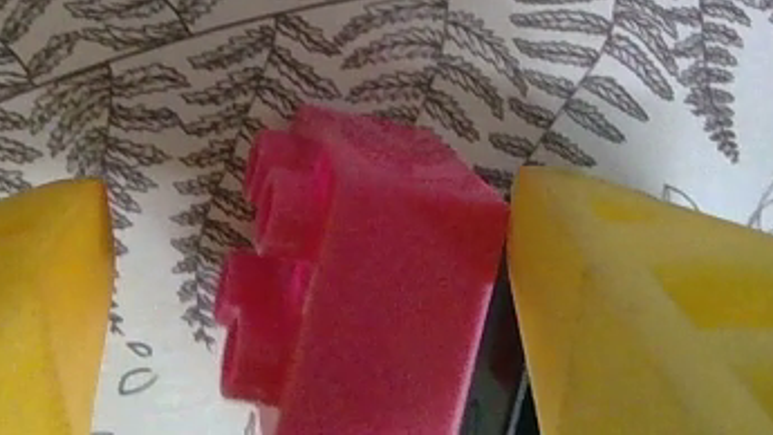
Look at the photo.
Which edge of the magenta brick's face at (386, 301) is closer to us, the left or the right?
Left.
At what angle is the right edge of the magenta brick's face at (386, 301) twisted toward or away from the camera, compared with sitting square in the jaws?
7 degrees away.
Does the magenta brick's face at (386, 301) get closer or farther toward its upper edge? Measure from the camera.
Closer.
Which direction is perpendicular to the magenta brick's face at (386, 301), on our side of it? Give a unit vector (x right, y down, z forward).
[0.20, 0.29, -0.93]
